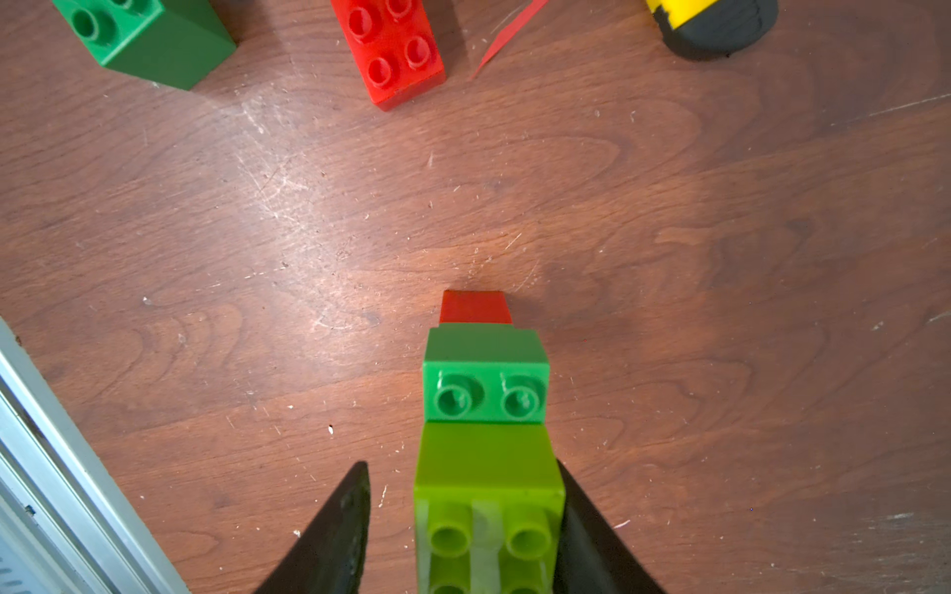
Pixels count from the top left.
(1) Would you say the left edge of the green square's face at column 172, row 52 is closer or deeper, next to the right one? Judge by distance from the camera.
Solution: closer
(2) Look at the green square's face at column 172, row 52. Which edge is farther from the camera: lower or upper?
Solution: lower
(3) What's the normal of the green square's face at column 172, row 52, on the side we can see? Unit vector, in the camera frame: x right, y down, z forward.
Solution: [0.49, 0.82, 0.29]
